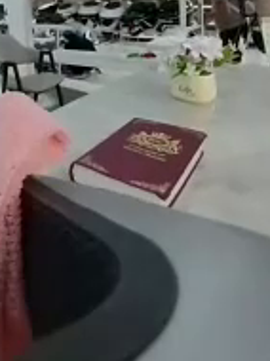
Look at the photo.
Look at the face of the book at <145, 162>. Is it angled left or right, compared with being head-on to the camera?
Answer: Right
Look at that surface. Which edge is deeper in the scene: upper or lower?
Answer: Upper
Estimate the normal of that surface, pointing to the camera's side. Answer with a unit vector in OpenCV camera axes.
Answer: [0.08, -0.81, -0.58]
